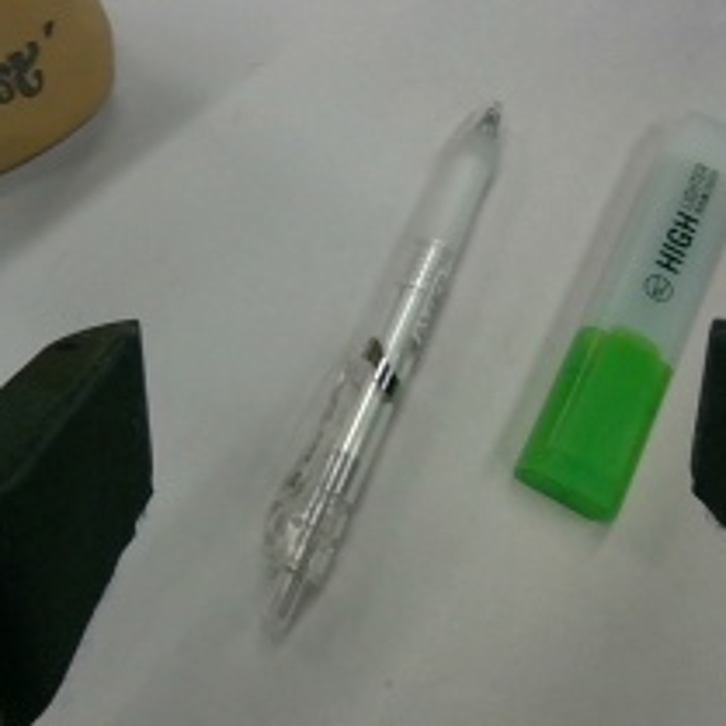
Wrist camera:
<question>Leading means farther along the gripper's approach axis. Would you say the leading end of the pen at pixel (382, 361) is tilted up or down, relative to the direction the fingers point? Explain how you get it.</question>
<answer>Ends: upper (497, 105); lower (262, 625)
Axis, lower to upper (right, down, forward): (0.39, -0.85, 0.35)
Fingers: (0.00, -0.38, 0.92)
Result: up</answer>
